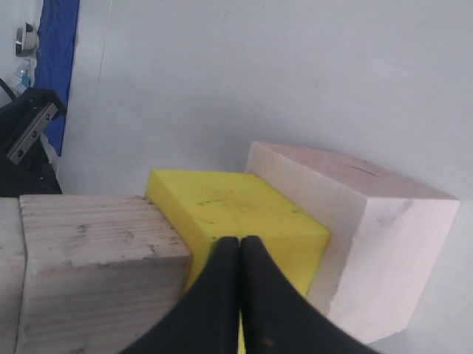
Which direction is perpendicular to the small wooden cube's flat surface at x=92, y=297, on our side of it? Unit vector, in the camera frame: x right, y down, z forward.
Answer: x=0.49, y=0.34, z=-0.80
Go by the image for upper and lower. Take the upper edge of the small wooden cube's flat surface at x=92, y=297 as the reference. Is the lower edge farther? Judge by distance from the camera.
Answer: Yes.
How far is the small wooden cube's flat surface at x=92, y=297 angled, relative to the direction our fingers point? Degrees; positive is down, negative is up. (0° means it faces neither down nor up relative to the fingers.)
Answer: -1
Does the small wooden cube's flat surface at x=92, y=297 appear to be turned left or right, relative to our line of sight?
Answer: Right.
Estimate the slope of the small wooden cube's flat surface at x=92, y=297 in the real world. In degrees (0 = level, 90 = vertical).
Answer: 86 degrees.
